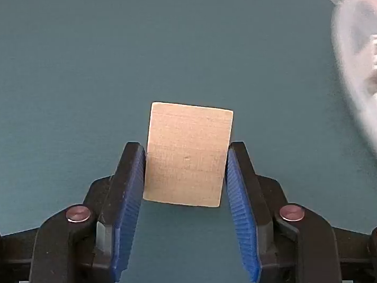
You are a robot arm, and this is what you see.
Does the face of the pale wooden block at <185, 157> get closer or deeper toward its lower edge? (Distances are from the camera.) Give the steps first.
Normal (right, down, forward): x=-0.05, y=0.29, z=-0.96
Result: deeper
